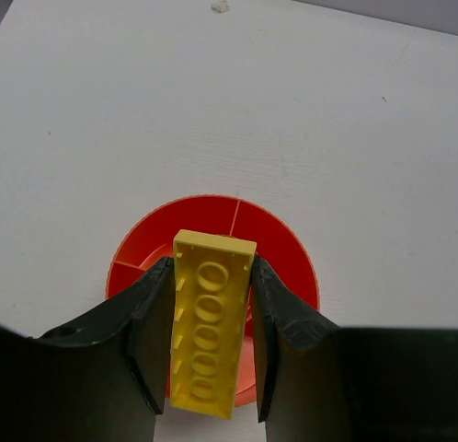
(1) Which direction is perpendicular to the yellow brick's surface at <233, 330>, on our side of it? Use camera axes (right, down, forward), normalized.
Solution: [-0.08, 0.31, -0.95]
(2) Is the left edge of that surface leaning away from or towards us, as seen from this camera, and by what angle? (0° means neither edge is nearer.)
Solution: away from us by 5°
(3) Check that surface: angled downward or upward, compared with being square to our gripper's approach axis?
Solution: upward
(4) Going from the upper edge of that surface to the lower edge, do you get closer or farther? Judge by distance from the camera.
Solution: farther
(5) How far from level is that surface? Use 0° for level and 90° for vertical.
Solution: 45°
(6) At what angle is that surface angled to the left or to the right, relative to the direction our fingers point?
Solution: to the left by 5°
